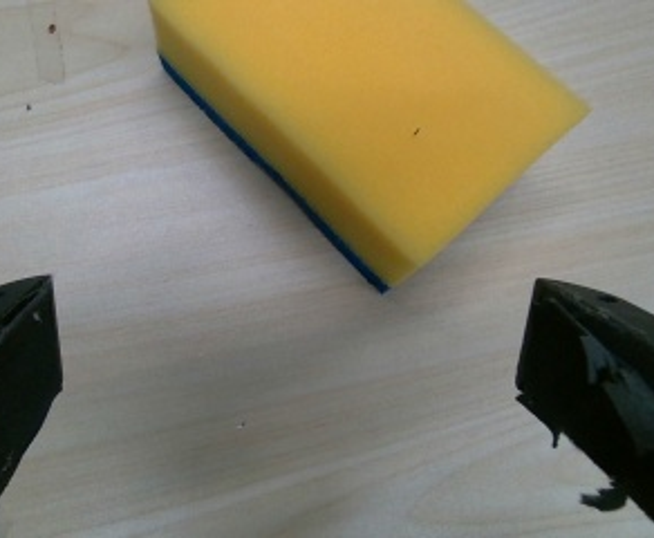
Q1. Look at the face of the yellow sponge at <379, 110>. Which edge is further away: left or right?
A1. Right

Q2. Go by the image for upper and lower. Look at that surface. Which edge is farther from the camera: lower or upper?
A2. Upper

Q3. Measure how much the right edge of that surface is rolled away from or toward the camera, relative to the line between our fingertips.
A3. 1 deg toward

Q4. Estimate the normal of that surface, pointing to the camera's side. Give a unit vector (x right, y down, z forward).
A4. [0.14, -0.24, -0.96]

